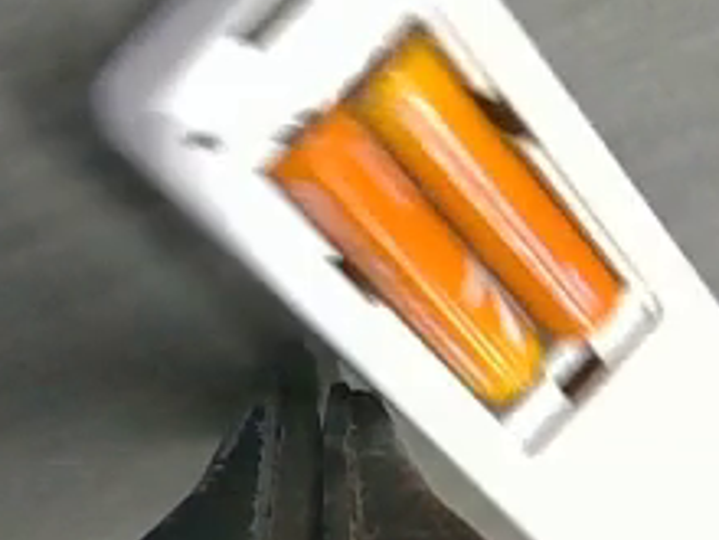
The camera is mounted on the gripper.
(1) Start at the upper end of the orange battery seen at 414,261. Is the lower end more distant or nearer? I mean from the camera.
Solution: More distant.
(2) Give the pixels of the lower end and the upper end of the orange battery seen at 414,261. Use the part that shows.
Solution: 528,389 and 301,134
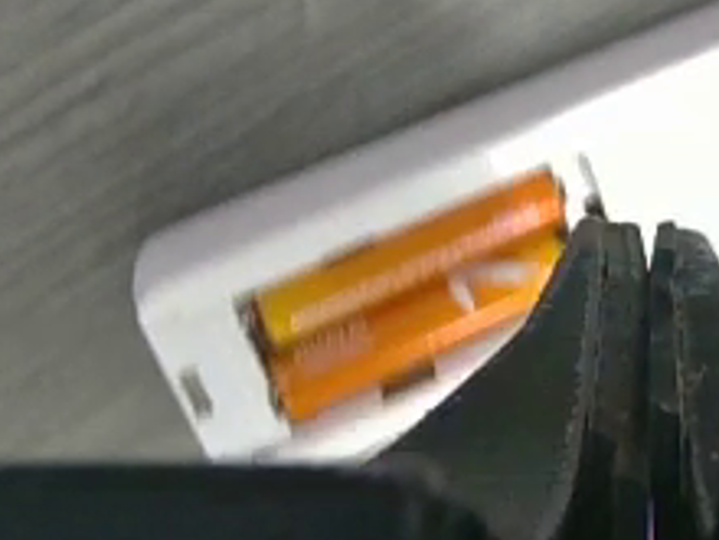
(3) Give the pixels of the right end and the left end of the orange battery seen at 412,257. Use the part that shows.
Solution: 561,190 and 256,326
